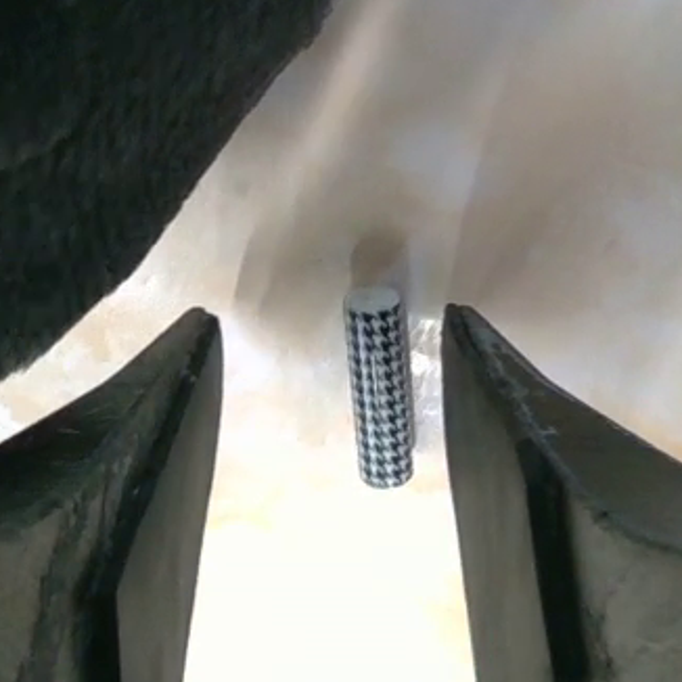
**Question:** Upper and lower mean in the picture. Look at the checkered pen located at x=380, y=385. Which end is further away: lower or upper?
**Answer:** Lower

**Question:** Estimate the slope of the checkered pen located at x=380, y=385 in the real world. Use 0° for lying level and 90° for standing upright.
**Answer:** 3°

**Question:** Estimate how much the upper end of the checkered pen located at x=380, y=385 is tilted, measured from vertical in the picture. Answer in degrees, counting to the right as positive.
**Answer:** -5

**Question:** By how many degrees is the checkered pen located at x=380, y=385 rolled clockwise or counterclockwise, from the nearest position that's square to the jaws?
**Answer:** CCW by 6°

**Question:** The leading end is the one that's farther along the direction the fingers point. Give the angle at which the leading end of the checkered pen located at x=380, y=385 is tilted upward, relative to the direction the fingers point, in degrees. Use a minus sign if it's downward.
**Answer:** 65

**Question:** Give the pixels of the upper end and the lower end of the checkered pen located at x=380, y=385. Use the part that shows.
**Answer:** x=371, y=288 and x=389, y=487

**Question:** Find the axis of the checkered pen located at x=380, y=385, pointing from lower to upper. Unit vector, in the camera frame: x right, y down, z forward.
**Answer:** x=-0.09, y=-0.83, z=-0.55

